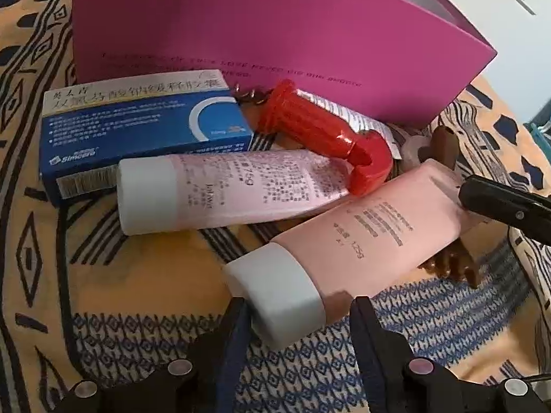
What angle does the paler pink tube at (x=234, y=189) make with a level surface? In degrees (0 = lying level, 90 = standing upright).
5 degrees
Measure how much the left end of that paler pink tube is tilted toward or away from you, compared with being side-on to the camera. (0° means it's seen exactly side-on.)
27 degrees toward
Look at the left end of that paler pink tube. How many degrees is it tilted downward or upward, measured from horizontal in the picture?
6 degrees down
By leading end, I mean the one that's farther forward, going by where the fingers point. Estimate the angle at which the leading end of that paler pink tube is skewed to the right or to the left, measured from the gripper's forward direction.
55 degrees right
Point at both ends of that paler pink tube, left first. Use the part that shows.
(x=117, y=203) and (x=351, y=178)
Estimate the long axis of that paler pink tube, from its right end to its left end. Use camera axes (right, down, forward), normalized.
[-0.86, 0.11, -0.50]
